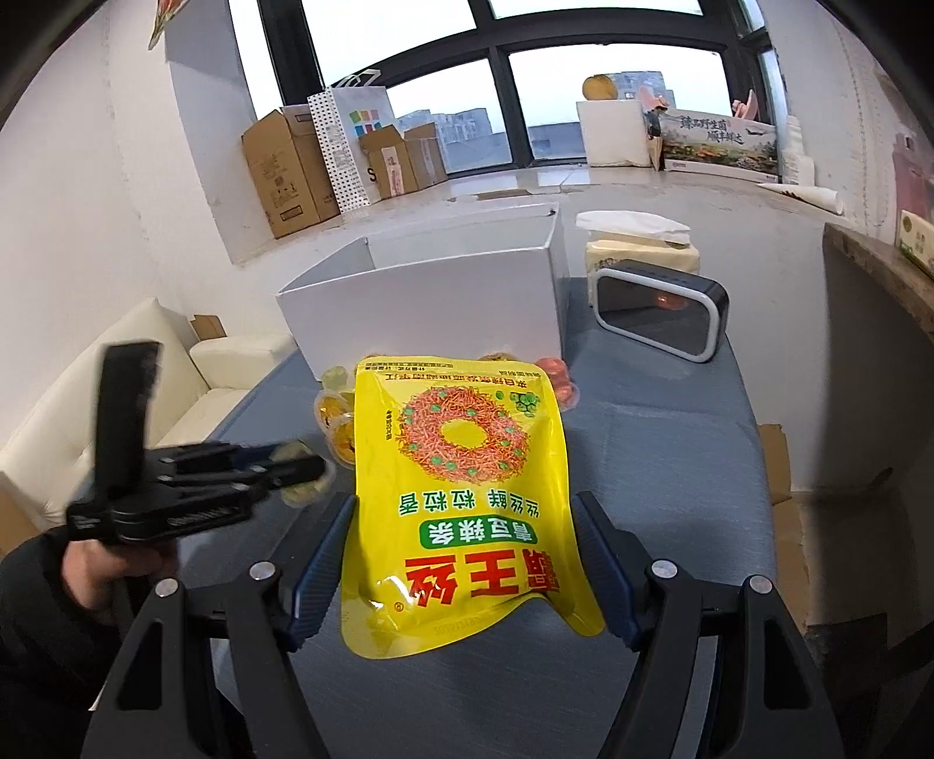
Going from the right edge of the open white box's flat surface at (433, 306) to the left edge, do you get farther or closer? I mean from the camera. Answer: Farther
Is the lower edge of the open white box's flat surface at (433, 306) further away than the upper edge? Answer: Yes
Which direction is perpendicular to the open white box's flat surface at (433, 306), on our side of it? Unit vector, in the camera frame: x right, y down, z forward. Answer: [-0.26, 0.62, -0.74]
